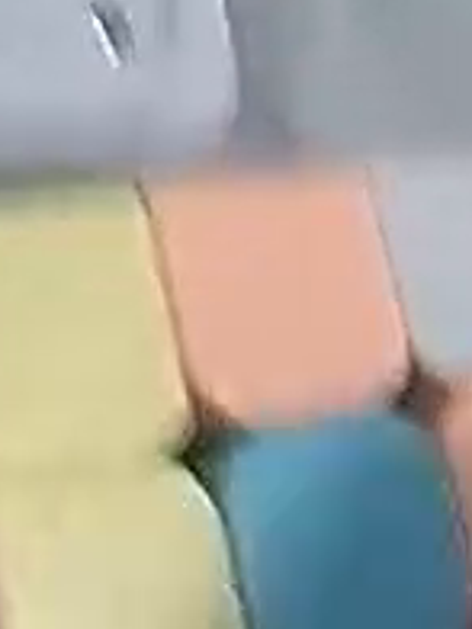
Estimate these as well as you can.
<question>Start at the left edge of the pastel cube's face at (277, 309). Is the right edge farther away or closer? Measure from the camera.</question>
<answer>Farther away</answer>
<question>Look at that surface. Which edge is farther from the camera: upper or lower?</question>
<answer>Upper</answer>
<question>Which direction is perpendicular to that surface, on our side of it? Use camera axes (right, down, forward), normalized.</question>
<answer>x=0.45, y=-0.23, z=-0.86</answer>
